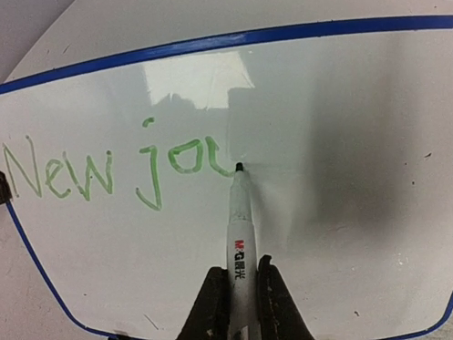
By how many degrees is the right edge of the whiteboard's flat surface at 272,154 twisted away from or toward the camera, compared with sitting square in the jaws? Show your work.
Normal (right, down, forward): x=-0.18, y=0.44, z=-0.88
Line between the fingertips: x=1.00, y=0.00, z=-0.05
Result: 8 deg toward.

